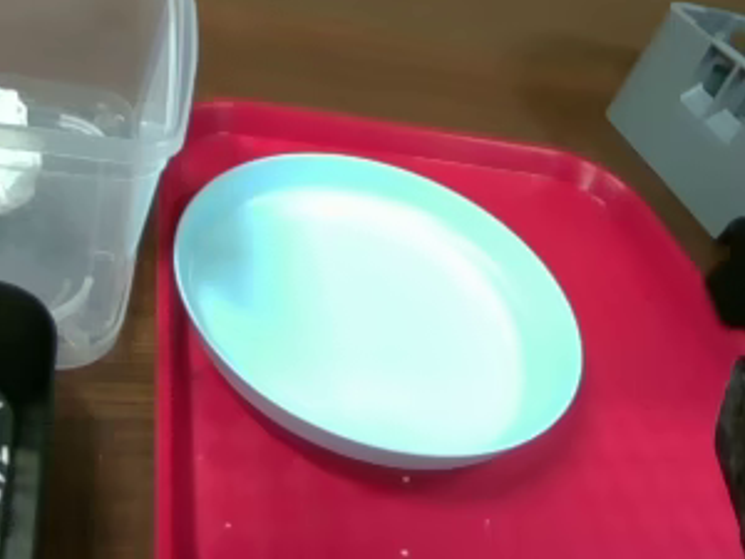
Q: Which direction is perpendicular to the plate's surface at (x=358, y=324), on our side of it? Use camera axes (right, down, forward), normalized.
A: x=0.30, y=-0.72, z=-0.63
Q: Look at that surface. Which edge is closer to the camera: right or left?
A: the left edge
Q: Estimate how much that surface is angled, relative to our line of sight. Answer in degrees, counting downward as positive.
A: -45
